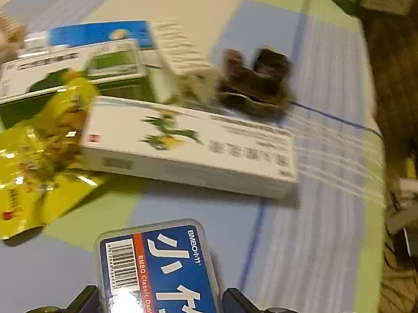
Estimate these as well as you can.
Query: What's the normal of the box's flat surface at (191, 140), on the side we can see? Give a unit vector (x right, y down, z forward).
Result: x=0.23, y=-0.49, z=-0.84
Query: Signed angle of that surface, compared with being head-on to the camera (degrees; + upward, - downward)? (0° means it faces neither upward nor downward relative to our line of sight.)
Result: 33
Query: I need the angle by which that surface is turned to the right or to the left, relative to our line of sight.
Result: to the right by 13 deg
